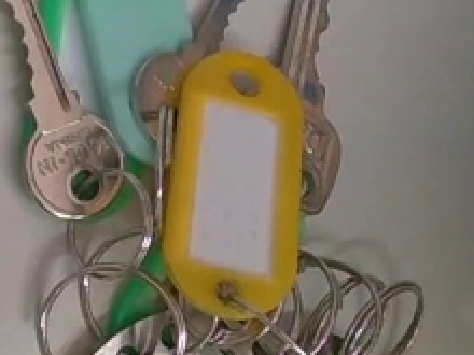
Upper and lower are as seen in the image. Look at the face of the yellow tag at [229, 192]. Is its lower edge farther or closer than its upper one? Closer
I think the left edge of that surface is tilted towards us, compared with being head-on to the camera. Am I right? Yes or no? Yes
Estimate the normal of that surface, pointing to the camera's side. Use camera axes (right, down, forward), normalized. (0.40, -0.36, -0.84)
